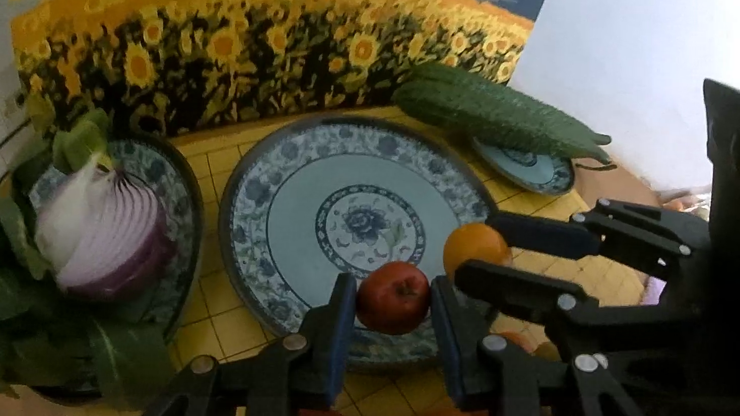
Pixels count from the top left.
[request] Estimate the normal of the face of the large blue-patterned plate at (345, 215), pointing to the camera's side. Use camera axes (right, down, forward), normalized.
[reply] (0.26, -0.57, -0.78)
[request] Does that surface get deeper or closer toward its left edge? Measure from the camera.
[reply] Closer.
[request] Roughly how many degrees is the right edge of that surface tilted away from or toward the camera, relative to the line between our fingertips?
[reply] 17 degrees away from the camera.
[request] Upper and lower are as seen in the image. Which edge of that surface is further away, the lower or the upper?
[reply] The upper edge.
